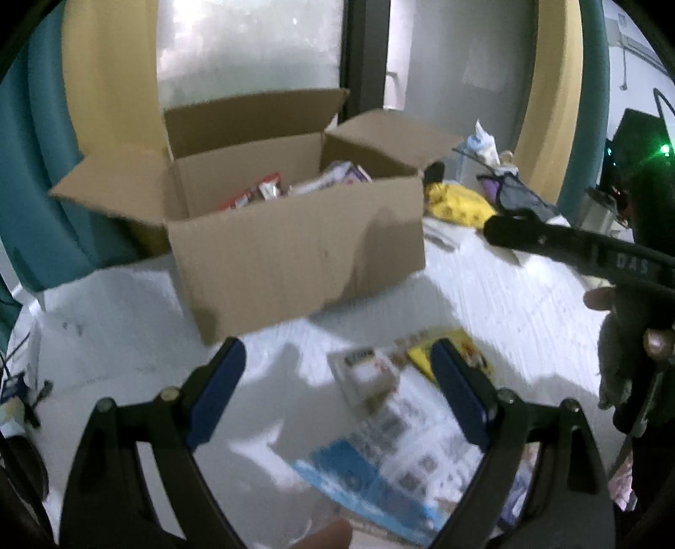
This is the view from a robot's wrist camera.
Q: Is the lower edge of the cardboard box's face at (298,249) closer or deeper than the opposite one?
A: Deeper
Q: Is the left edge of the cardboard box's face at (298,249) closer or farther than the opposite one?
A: Closer
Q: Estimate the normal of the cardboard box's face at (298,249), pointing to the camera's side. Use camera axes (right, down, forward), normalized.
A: (0.51, 0.29, -0.81)
